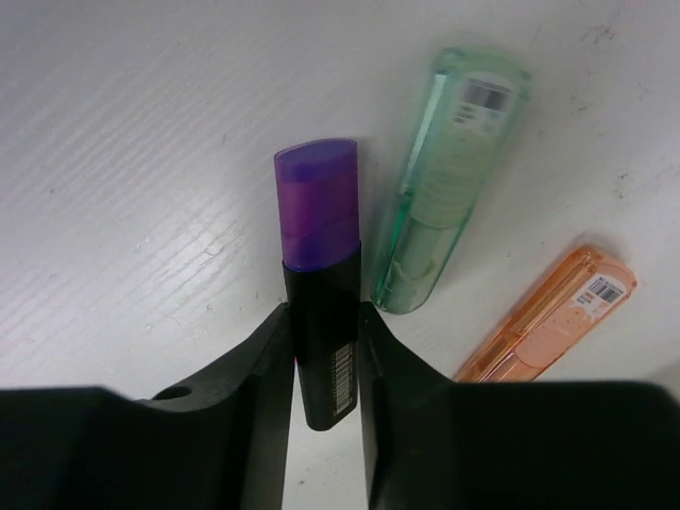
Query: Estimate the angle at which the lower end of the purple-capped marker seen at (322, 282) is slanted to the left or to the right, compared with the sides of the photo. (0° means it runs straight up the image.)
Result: right by 3 degrees
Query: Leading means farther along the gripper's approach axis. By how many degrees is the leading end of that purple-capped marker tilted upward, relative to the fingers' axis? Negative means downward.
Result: 70
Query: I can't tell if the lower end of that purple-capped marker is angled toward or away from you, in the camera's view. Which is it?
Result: away
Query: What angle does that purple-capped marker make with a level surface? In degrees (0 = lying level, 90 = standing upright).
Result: 1 degree
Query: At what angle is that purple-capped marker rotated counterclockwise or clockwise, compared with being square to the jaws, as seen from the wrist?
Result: 0 degrees
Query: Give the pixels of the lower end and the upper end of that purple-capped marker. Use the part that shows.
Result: (329, 429) and (315, 140)
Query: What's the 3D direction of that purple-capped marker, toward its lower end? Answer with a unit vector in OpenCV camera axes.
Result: (0.02, 0.87, 0.49)
